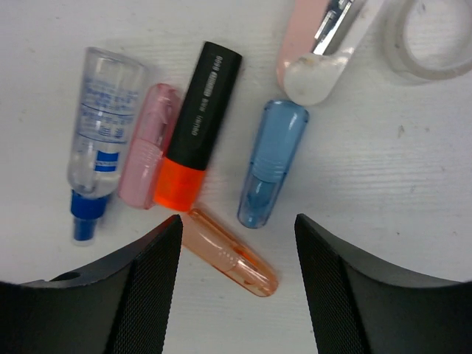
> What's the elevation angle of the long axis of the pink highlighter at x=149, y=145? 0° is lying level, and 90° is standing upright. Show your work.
Ends: lower x=129, y=206; upper x=169, y=85
Axis, upper to lower (right, down, forward): (-0.38, 0.89, 0.23)
Up: (-0.15, 0.28, -0.95)
Result: 5°.
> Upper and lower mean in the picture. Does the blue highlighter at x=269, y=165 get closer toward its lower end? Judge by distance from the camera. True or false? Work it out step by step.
Ends: lower x=248, y=227; upper x=292, y=101
Axis, upper to lower (right, down, forward): (-0.27, 0.89, 0.37)
Result: False.
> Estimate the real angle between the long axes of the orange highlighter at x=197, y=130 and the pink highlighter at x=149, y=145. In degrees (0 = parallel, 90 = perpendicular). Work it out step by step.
Ends: upper x=227, y=48; lower x=168, y=207
Axis, lower to upper (right, down, forward): (0.38, -0.88, -0.29)
Other ends: upper x=169, y=85; lower x=129, y=206
Other axis, lower to upper: (0.38, -0.89, -0.23)
Result: 3°.
